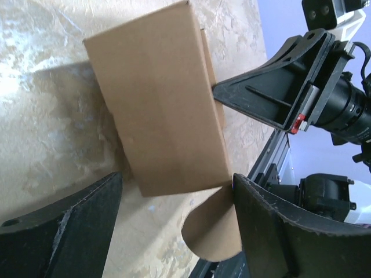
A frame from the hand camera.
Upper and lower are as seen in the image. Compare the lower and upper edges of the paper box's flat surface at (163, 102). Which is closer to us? Upper.
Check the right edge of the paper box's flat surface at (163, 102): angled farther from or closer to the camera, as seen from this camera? Closer.
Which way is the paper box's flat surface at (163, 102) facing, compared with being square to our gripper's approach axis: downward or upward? Up.
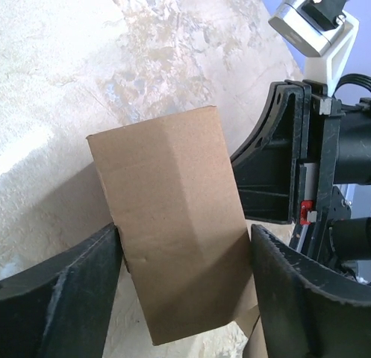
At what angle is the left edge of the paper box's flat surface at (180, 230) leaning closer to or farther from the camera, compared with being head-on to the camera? Closer by 7°.
